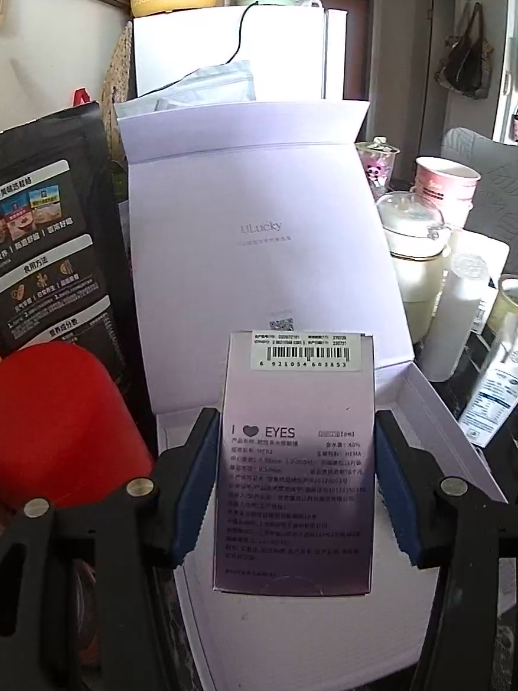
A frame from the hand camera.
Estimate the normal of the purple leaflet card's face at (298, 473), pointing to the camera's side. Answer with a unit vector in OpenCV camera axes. (-0.08, -0.34, -0.94)
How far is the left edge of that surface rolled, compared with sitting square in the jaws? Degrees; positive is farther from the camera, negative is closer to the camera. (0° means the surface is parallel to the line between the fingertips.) 0
